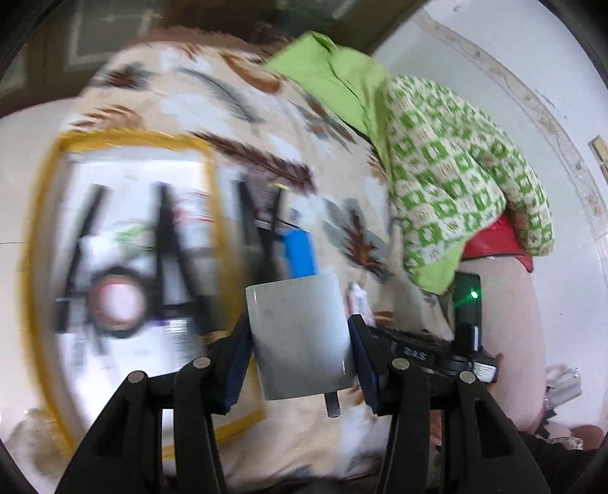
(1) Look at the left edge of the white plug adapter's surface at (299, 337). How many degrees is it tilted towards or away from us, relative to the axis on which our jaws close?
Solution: Away from us by 1 deg
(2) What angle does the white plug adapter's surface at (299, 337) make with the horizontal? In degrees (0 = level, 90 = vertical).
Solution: 33 deg
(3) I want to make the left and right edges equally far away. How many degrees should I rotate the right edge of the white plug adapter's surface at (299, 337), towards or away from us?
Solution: Turn it away from us by 1 deg
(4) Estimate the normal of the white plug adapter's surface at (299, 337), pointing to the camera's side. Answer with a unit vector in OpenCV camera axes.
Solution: x=0.00, y=-0.30, z=-0.95
